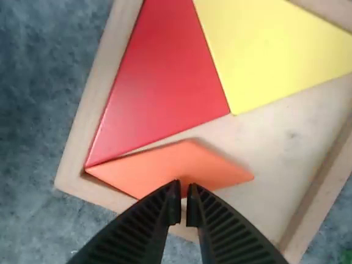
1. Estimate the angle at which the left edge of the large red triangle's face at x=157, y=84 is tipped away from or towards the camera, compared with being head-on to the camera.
Away from the camera by 6°.
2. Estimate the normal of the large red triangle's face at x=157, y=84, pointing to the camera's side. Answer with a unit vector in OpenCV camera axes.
(-0.05, 0.17, -0.98)
